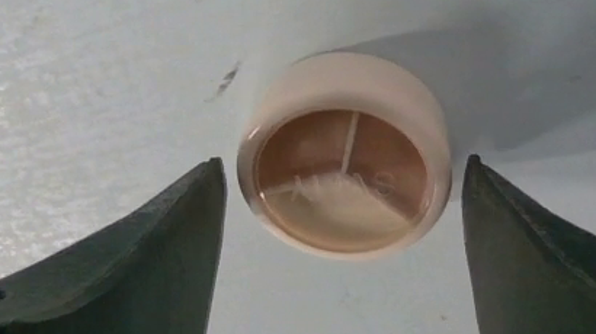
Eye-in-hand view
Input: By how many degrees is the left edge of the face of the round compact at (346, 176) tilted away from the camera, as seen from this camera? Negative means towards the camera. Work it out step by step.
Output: Normal (right, down, forward): (-0.17, 0.53, -0.83)
Result: 7
